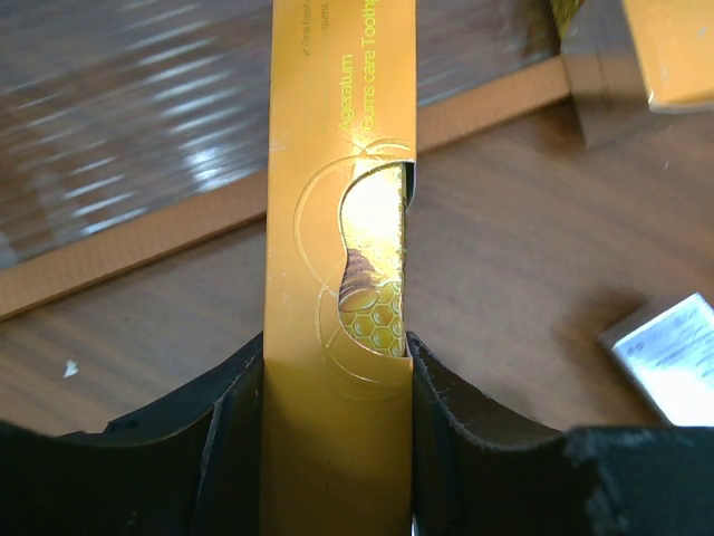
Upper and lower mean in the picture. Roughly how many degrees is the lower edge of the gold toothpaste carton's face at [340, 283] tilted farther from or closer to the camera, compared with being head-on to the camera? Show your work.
Normal (right, down, forward): (-0.10, -0.08, -0.99)
Result: closer to the camera by 3 degrees
